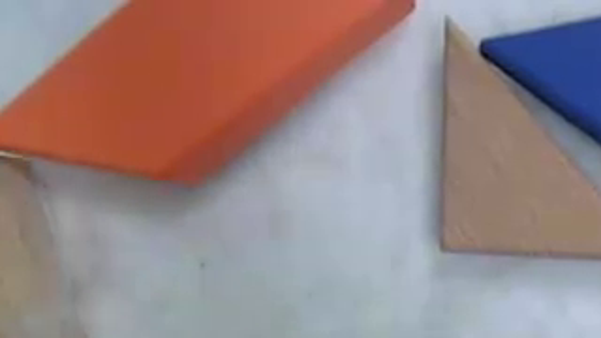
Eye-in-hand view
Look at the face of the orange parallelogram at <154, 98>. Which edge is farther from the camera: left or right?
left

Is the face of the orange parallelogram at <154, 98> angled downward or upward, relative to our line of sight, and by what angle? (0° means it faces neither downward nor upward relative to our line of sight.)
up by 8°

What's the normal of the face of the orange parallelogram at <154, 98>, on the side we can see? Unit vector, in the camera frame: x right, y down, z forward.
(-0.39, -0.07, -0.92)

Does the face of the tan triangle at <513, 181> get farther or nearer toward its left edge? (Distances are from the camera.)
farther

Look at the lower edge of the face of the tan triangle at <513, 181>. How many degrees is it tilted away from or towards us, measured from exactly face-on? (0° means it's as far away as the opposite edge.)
towards by 5°

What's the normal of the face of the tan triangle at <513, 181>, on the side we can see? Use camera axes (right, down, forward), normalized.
(-0.39, -0.07, -0.92)

